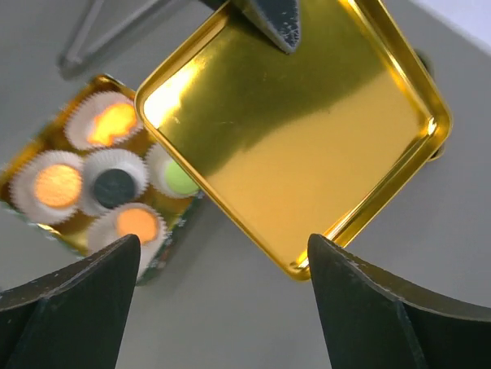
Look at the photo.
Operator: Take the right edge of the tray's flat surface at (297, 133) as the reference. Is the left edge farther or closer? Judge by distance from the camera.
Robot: closer
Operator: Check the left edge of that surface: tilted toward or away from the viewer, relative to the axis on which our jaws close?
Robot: toward
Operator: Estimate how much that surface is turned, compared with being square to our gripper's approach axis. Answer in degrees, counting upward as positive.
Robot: 44
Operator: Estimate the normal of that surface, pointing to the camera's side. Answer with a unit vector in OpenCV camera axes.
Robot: x=0.24, y=0.06, z=-0.97
